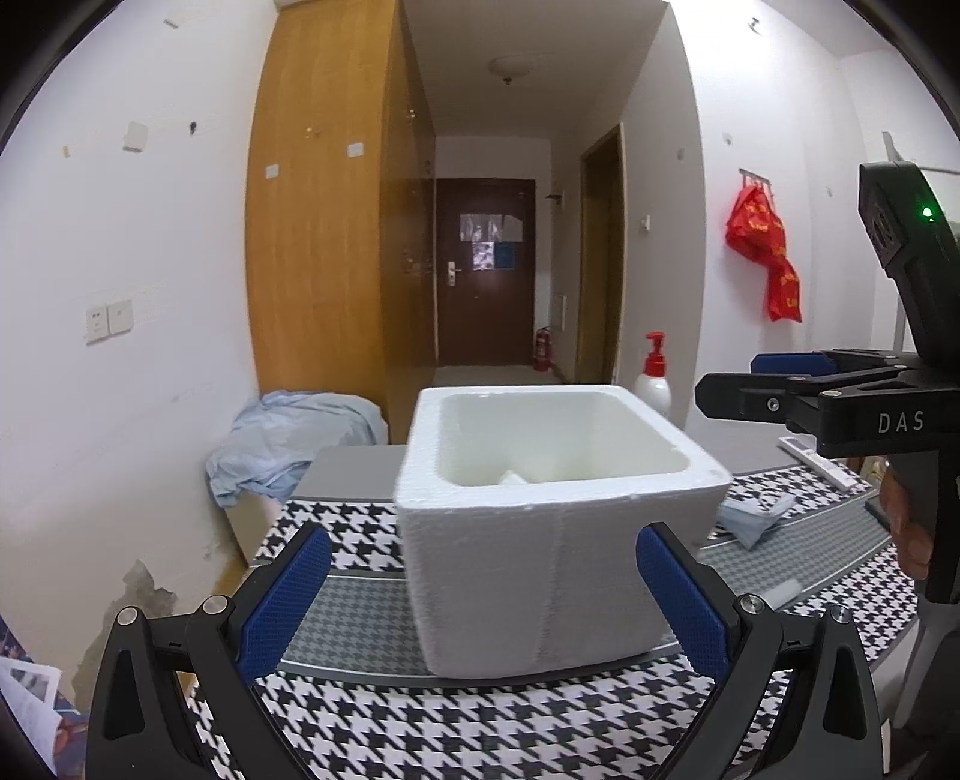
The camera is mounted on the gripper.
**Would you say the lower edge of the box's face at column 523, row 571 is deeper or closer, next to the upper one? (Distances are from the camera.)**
Deeper

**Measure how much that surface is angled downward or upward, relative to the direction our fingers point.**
6° down

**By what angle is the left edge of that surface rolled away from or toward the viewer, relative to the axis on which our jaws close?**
4° toward

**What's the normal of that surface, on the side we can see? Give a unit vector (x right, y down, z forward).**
(0.07, 0.30, -0.95)

